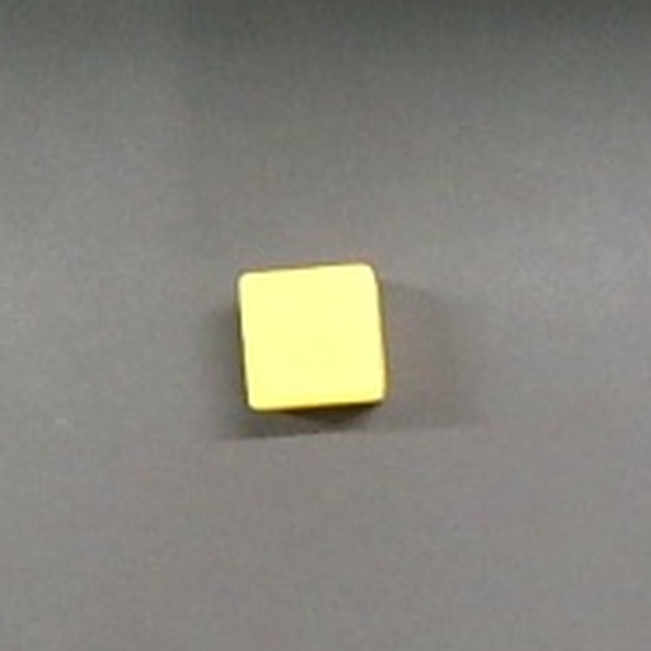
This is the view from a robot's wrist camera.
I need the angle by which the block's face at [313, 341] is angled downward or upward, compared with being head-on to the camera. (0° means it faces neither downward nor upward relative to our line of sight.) up by 6 degrees
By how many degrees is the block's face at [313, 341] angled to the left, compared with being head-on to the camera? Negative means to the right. 3
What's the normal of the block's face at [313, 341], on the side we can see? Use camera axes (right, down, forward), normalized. x=-0.04, y=-0.12, z=-0.99
